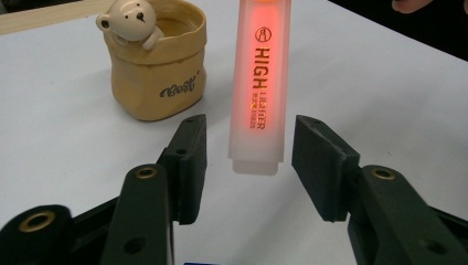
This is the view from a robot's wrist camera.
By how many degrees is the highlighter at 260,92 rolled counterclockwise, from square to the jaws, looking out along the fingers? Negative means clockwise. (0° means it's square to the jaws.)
-5
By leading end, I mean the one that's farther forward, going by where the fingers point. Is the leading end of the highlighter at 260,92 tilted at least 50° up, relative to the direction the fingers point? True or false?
True.
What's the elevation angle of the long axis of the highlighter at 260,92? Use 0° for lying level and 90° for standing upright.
38°.
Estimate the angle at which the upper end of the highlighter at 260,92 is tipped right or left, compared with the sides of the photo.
Right by 4°.
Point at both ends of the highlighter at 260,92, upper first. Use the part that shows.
267,0 and 254,174
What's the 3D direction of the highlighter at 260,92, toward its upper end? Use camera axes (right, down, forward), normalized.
[0.08, -1.00, 0.03]
